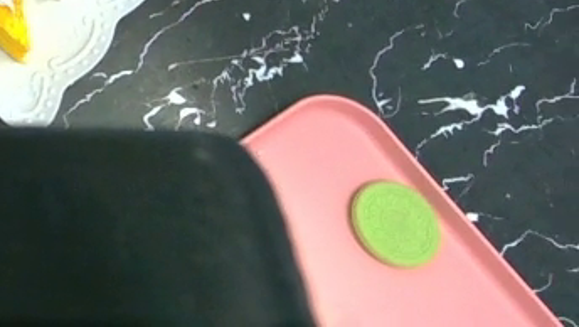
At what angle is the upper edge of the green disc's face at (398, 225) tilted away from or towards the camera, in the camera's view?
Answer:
away from the camera by 7°
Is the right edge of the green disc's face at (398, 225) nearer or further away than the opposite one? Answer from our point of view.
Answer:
further away
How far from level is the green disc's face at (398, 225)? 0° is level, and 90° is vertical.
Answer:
1°
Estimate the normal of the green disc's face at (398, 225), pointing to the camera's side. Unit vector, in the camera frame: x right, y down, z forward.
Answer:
[0.42, -0.16, -0.89]
